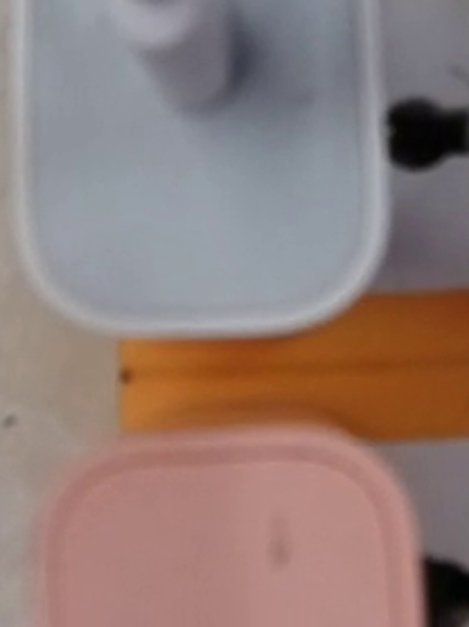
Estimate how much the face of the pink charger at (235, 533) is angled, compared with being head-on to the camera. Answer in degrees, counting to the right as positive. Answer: -2
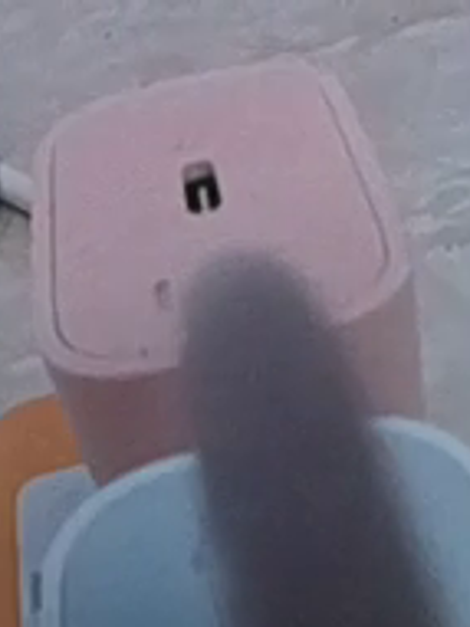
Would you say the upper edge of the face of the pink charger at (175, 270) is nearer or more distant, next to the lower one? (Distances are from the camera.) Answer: more distant
